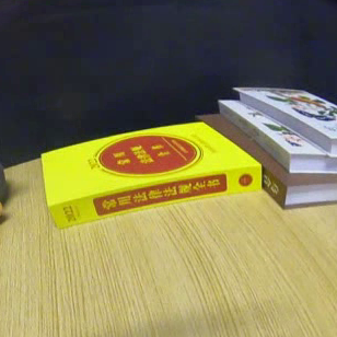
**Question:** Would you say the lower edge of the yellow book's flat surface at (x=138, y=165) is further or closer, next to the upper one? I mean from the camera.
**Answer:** Closer.

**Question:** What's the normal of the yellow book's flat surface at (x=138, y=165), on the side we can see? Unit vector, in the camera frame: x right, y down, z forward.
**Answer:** (-0.10, -0.86, -0.49)

